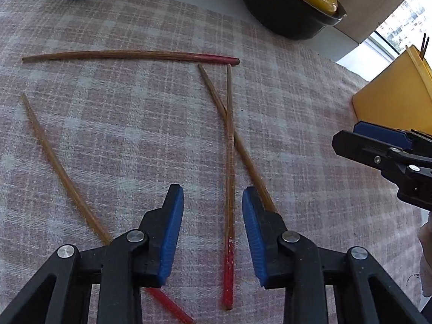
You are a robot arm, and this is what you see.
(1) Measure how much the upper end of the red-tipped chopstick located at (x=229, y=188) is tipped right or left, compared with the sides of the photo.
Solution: 0 degrees
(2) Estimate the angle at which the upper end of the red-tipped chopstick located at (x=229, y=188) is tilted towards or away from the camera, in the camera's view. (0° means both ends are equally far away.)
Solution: 16 degrees away from the camera
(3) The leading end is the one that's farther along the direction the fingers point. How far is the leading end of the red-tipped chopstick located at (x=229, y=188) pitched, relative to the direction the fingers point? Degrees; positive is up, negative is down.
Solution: 50
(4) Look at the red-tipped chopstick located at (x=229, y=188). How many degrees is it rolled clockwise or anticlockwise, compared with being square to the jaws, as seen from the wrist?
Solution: 2 degrees clockwise
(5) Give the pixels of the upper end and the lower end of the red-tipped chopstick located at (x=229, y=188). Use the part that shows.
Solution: (x=228, y=65) and (x=227, y=310)
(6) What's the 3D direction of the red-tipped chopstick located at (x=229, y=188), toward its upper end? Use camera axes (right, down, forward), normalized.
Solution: (0.02, -0.95, 0.31)
